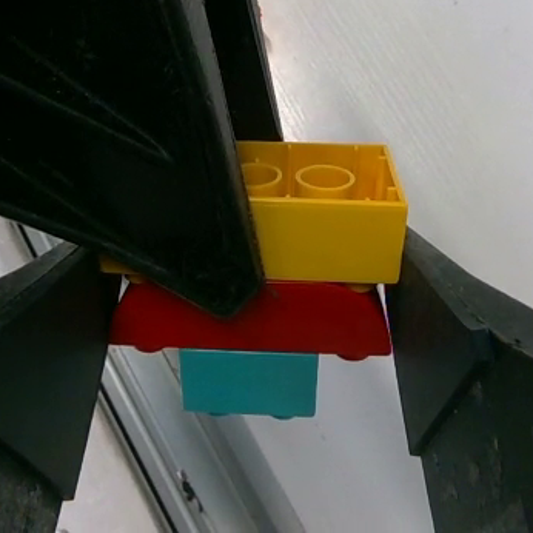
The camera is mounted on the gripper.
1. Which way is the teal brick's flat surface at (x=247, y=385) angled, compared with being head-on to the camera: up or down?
Down.
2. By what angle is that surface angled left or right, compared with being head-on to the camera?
Left by 6°.
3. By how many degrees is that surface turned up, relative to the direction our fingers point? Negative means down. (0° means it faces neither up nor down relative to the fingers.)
27
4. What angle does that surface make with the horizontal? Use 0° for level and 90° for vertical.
36°.
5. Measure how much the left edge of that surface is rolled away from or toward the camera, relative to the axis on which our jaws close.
Away by 2°.
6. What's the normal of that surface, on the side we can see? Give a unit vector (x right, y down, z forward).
[-0.05, 0.54, -0.84]
